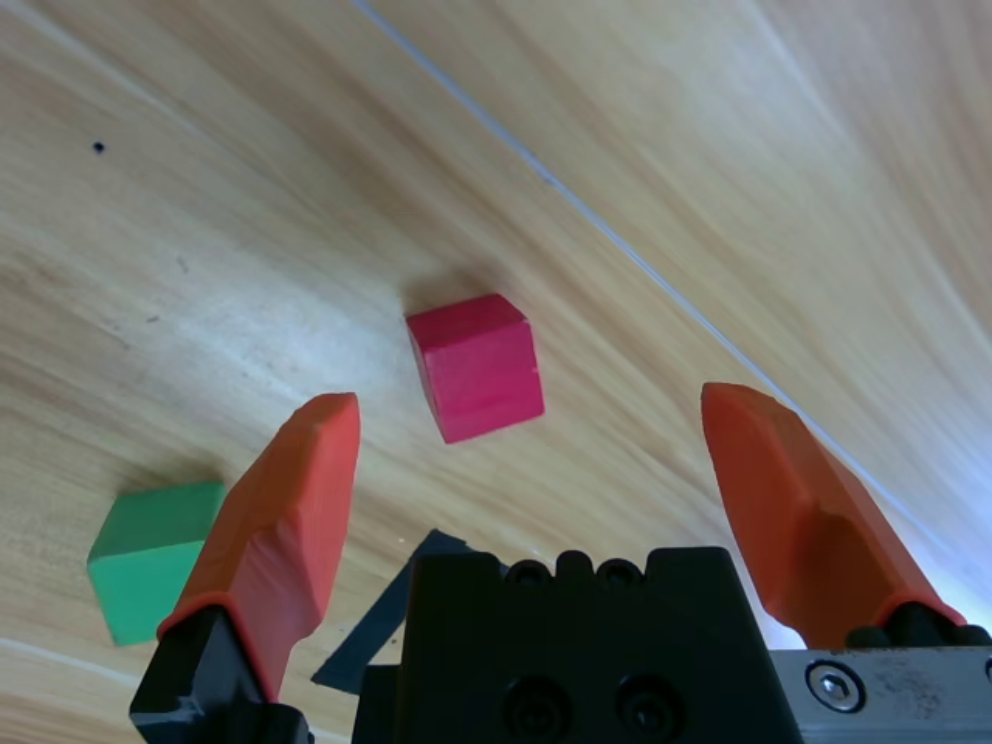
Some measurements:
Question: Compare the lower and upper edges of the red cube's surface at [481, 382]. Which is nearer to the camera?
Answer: the upper edge

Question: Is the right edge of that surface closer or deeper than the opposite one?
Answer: deeper

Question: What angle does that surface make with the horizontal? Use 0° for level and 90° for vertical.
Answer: 1 degree

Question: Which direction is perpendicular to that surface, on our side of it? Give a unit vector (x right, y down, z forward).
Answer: (0.28, 0.35, -0.89)

